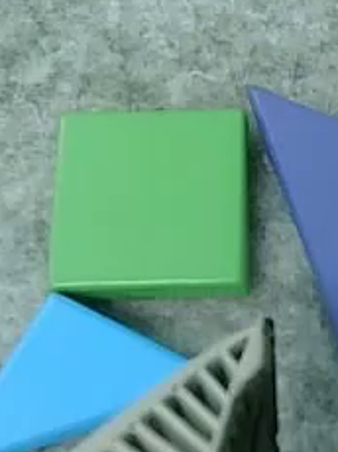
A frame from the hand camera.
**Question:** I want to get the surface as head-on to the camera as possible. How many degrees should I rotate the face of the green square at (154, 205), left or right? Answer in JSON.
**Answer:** {"turn": "right", "degrees": 11}

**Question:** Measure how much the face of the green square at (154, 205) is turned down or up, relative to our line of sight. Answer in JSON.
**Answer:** {"direction": "up", "degrees": 23}

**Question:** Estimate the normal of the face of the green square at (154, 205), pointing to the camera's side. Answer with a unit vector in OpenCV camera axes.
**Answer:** [-0.16, -0.36, -0.92]

